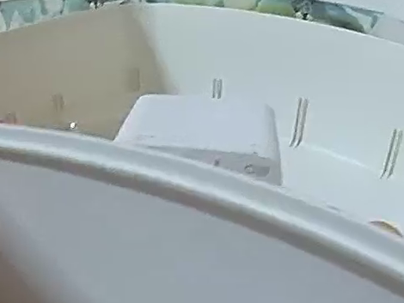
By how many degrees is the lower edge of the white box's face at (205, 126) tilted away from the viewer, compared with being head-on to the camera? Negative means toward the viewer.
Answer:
-67
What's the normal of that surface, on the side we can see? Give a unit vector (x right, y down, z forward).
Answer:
x=0.06, y=-0.90, z=-0.43
